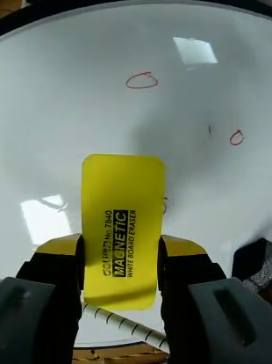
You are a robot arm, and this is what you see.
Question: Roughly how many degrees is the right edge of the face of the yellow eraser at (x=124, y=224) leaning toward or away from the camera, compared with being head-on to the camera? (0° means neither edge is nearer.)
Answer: 3° away from the camera

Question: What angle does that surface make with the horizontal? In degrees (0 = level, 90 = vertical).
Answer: 6°

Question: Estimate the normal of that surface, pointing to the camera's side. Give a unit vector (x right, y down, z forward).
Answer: [0.12, 0.00, -0.99]

